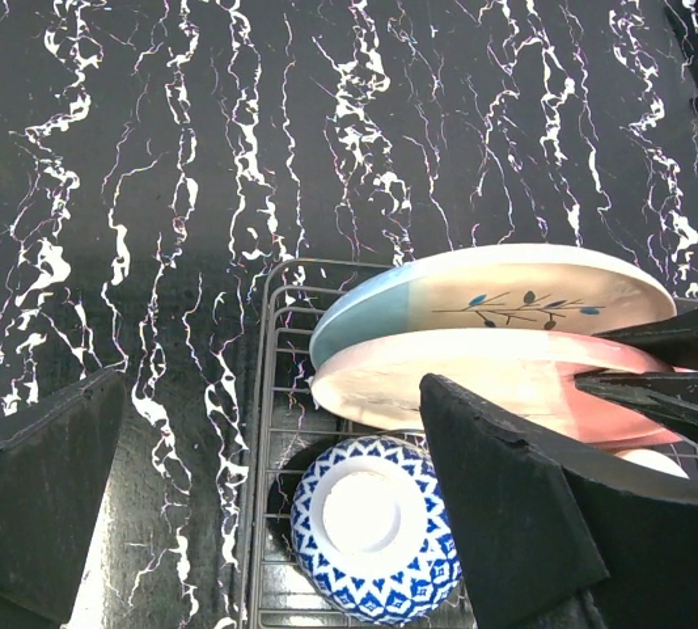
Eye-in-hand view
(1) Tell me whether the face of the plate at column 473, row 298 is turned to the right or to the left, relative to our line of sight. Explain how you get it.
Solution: Normal (right, down, forward): (0.09, 0.85, -0.51)
Result: right
